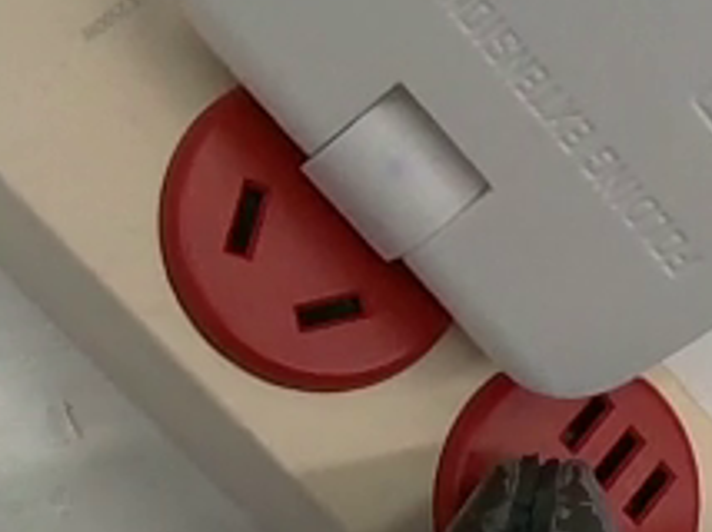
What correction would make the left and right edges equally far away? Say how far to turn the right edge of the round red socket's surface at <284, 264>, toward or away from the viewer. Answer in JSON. {"turn": "toward", "degrees": 21}
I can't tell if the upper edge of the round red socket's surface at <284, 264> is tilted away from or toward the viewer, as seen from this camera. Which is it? away
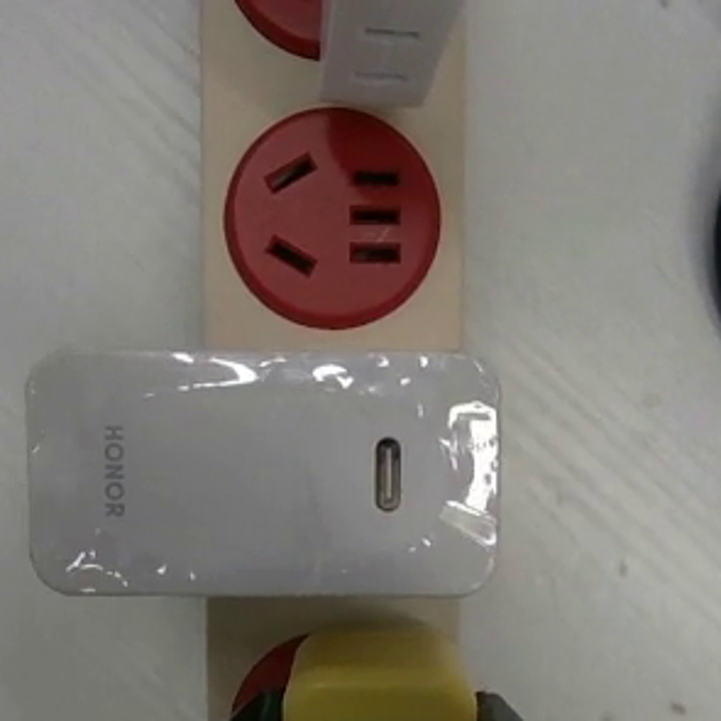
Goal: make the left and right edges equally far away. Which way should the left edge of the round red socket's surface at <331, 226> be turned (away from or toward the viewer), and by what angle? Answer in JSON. {"turn": "toward", "degrees": 2}
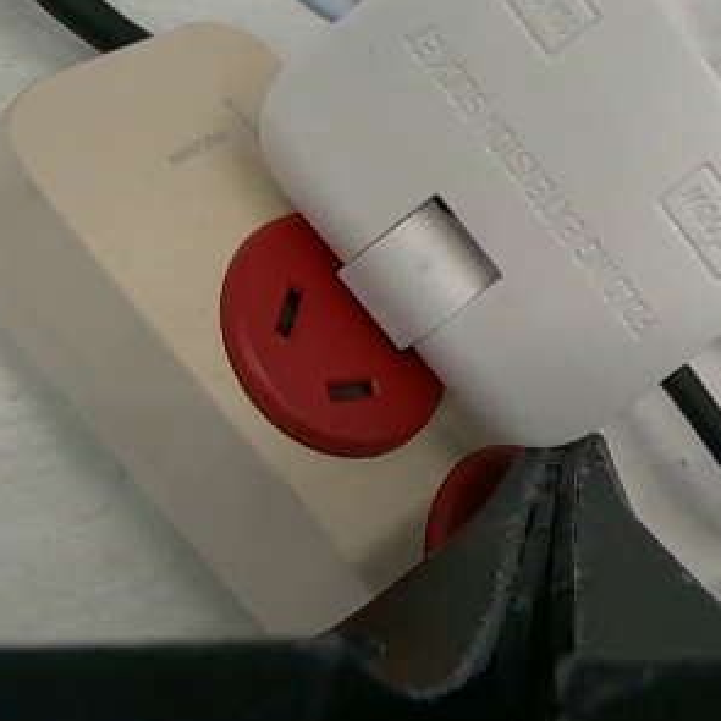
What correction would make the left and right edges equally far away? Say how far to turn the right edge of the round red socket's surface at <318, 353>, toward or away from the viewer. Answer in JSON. {"turn": "toward", "degrees": 26}
